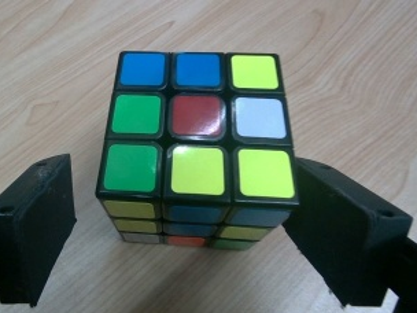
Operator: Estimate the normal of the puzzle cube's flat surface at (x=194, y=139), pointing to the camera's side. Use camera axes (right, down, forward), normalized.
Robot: [0.13, -0.43, -0.89]
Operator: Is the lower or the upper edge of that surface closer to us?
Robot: Lower
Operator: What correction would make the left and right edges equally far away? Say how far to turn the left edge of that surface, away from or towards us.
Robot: Turn it away from us by 6 degrees
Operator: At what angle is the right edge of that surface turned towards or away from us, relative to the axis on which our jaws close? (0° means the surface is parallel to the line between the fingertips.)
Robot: Towards by 2 degrees
